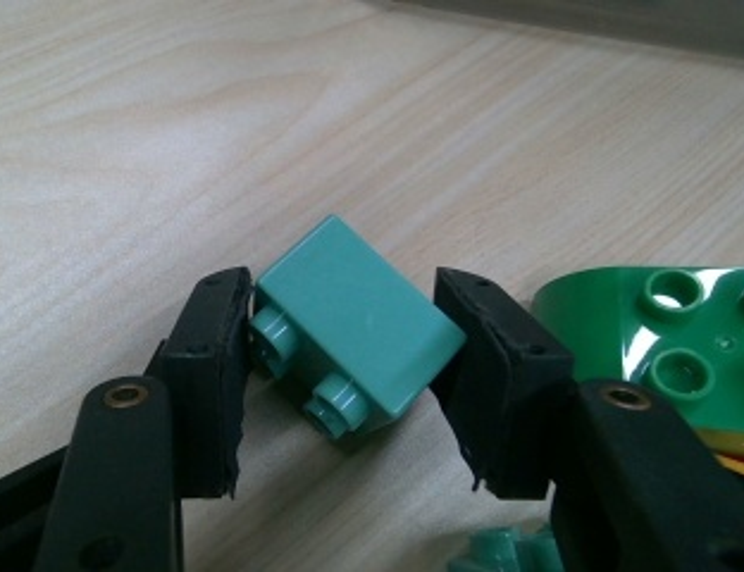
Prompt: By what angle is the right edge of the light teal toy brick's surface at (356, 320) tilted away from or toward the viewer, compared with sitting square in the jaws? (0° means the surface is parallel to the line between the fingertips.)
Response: away from the viewer by 4°

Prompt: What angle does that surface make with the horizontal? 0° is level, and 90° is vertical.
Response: 5°

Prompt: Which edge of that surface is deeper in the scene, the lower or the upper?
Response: the upper edge

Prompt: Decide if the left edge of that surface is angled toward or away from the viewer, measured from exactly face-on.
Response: toward the viewer

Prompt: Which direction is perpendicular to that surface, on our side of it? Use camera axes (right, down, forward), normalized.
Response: x=0.20, y=-0.39, z=-0.90

